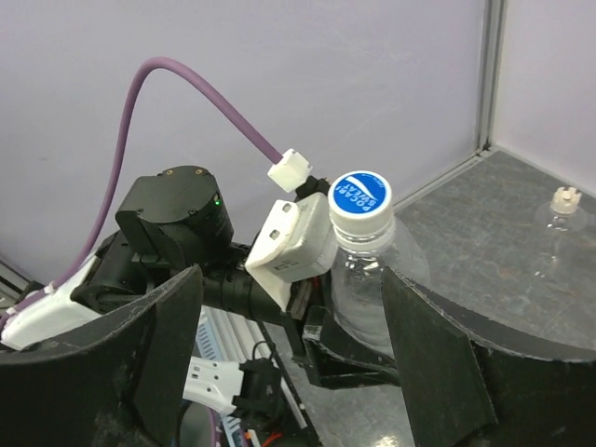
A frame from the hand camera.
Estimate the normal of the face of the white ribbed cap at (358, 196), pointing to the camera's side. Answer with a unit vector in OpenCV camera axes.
[-0.19, -0.49, -0.85]

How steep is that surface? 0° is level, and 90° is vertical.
14 degrees

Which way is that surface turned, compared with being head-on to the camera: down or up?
up

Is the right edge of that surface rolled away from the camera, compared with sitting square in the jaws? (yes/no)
no

